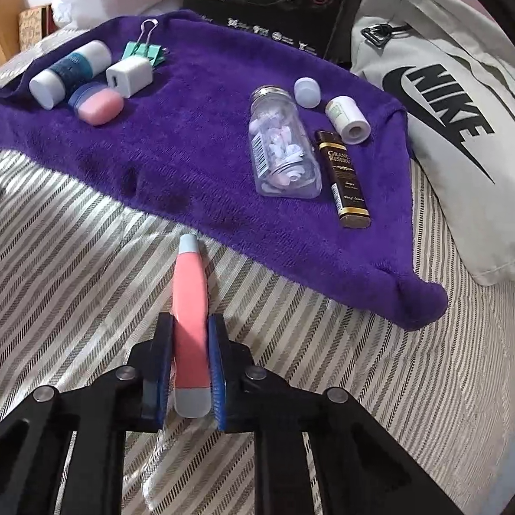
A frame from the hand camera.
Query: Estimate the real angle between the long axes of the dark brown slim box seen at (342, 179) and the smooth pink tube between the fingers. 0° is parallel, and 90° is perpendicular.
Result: 6°
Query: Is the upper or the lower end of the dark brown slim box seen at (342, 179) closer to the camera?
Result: lower
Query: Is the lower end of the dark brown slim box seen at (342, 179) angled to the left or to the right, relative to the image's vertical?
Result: right
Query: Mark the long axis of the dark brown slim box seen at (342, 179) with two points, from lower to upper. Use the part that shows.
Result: (358, 230) and (322, 129)
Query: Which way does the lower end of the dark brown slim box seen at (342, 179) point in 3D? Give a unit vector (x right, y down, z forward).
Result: (0.09, 0.93, -0.37)
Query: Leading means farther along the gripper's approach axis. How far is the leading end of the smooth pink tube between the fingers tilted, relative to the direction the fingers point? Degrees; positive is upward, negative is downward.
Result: 47
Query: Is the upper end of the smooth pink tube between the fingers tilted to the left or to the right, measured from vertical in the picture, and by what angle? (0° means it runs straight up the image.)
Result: 2° left
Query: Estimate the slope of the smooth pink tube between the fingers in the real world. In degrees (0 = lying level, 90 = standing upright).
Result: 5°
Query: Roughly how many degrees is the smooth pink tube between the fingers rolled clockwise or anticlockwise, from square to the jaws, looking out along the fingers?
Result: 3° anticlockwise
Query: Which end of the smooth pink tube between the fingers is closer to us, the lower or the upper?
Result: lower
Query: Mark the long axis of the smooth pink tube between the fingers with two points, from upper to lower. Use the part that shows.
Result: (187, 233) and (193, 418)
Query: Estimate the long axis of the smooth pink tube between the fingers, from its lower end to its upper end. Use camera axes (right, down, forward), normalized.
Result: (-0.15, -0.89, 0.44)
